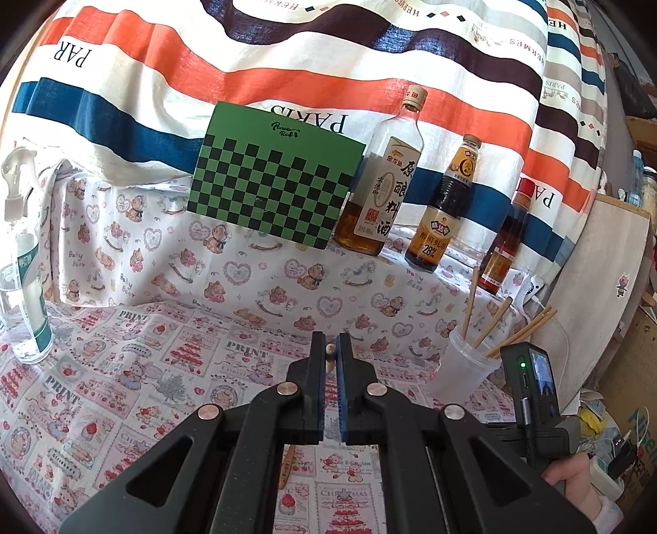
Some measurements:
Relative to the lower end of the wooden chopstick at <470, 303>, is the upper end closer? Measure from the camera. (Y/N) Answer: Y
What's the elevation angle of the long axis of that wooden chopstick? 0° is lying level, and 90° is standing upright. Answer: 56 deg
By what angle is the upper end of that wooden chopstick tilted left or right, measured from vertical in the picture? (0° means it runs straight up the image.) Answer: right by 11 deg
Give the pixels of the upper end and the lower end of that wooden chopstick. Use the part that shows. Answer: <476, 266> and <462, 339>
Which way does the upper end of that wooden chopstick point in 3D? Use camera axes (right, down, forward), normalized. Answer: (-0.20, -0.83, -0.52)
